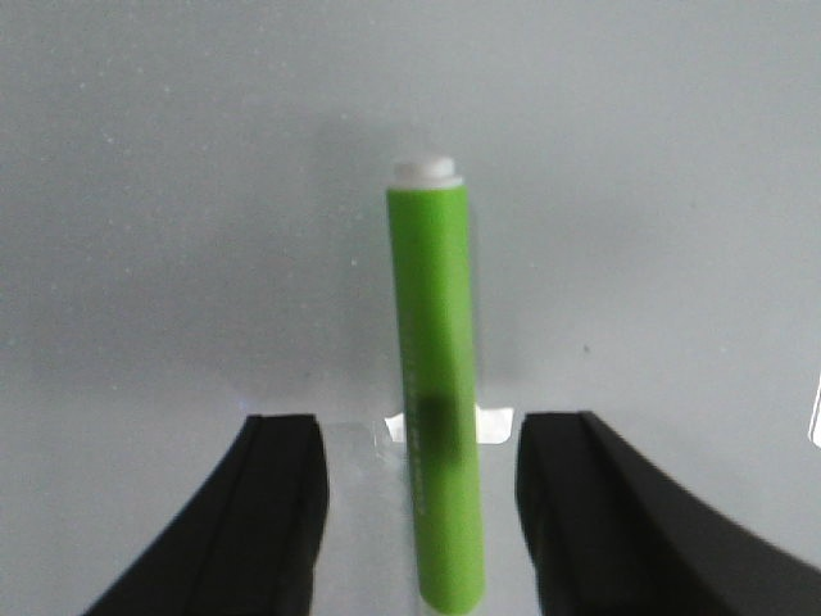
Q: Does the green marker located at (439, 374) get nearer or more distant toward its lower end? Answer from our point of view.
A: More distant
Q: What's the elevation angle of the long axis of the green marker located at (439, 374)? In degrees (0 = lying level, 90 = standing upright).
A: 4°
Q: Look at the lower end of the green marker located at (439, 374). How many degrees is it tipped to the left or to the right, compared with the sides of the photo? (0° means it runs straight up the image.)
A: Right by 2°
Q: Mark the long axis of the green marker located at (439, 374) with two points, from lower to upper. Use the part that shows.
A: (449, 614) and (430, 157)
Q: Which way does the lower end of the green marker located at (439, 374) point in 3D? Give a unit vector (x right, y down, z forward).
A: [0.05, 0.95, 0.32]
